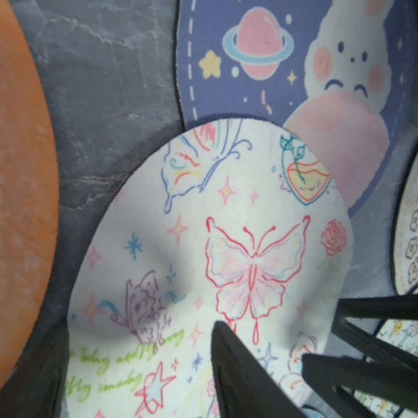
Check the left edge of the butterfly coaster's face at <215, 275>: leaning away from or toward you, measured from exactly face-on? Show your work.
Normal (right, down, forward): (0.63, 0.19, -0.75)
Result: Toward
